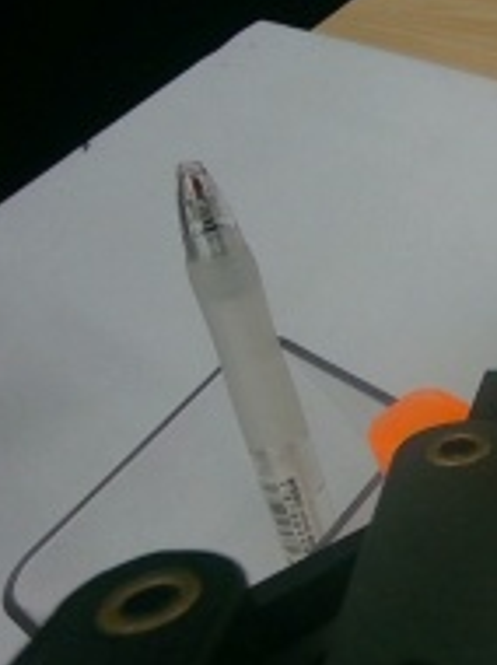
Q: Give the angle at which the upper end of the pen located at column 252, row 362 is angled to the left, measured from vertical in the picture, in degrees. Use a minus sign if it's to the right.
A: 18
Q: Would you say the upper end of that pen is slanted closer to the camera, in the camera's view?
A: yes
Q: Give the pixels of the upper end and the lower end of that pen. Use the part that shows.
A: column 187, row 162 and column 314, row 552
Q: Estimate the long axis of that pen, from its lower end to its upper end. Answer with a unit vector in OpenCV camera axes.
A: (-0.27, -0.93, -0.25)
